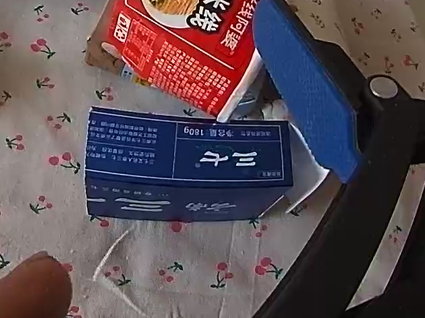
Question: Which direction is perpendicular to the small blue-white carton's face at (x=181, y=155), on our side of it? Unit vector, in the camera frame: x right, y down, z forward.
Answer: [0.26, -0.30, -0.92]

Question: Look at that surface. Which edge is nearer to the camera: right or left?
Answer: left

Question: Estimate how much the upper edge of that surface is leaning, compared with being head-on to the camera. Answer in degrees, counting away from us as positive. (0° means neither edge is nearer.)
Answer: 18

